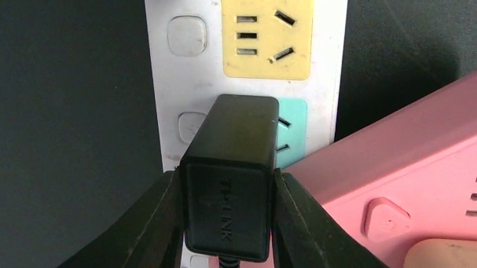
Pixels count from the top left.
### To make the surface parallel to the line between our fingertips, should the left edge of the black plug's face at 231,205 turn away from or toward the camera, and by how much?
Turn it 10° toward the camera

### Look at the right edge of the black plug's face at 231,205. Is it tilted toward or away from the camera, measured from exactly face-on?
Toward

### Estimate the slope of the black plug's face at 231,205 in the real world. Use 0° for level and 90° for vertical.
1°

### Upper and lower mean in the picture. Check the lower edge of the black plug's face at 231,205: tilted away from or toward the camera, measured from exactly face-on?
Away

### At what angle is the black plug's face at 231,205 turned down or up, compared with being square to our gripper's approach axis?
6° up

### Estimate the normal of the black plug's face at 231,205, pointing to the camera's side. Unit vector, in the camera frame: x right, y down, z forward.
[-0.15, 0.48, -0.86]

